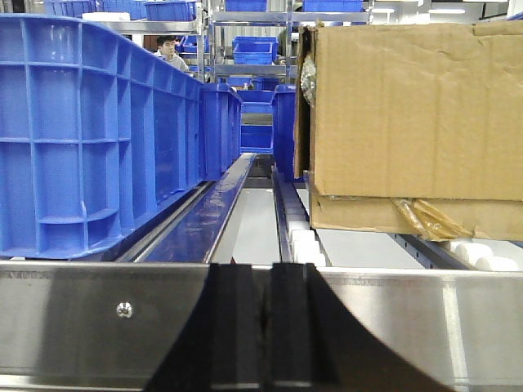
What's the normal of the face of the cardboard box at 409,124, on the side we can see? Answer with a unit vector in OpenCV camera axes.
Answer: (-0.11, 0.13, -0.98)
